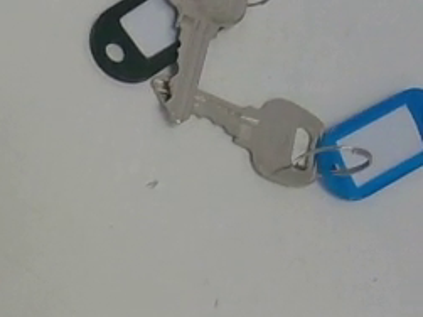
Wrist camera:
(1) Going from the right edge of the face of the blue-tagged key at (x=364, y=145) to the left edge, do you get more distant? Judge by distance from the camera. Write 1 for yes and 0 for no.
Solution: 0
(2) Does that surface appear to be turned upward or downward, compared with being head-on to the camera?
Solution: Upward.
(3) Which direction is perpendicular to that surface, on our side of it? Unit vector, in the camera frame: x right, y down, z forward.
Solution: x=0.57, y=-0.34, z=-0.75
